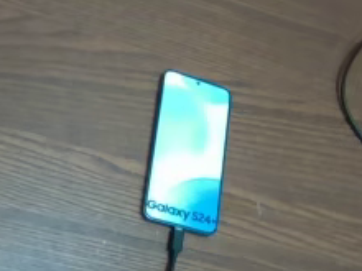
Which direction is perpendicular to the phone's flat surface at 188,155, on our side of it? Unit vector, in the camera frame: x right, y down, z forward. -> x=0.45, y=-0.39, z=-0.80
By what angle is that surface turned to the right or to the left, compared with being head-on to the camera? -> right by 29°
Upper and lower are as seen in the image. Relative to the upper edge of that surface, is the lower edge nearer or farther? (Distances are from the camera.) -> nearer
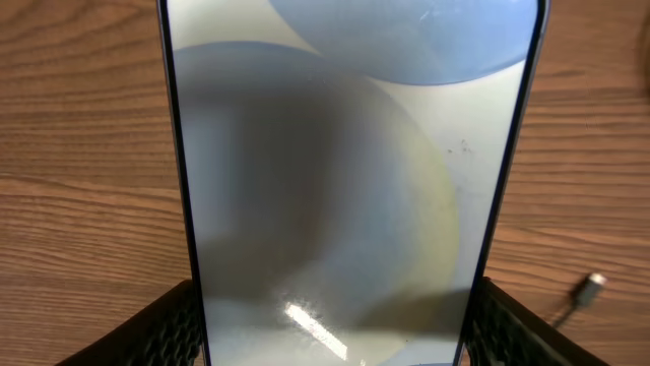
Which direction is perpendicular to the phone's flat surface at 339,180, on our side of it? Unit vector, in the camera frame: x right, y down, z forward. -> x=-0.03, y=0.35, z=-0.93
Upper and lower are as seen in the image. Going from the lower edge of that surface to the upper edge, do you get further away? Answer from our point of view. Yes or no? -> no
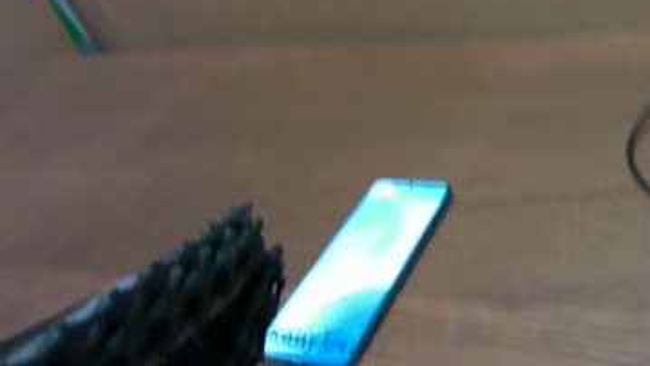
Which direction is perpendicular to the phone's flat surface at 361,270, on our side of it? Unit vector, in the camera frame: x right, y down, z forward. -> x=-0.38, y=-0.75, z=-0.54
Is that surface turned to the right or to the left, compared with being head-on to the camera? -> left
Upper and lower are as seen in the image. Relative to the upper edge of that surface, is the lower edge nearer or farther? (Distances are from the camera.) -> nearer
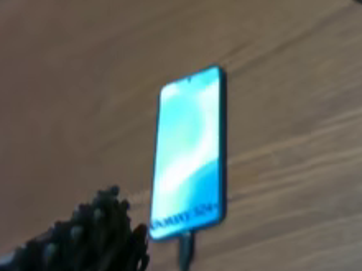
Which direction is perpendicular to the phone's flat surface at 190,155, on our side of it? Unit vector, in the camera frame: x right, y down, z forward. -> x=-0.65, y=-0.34, z=-0.68
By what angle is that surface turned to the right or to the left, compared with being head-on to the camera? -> left by 43°
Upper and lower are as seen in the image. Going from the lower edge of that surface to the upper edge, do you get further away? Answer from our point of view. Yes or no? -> yes
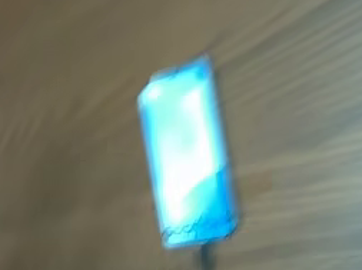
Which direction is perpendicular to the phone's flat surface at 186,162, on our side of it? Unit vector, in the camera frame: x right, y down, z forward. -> x=-0.57, y=-0.05, z=-0.82
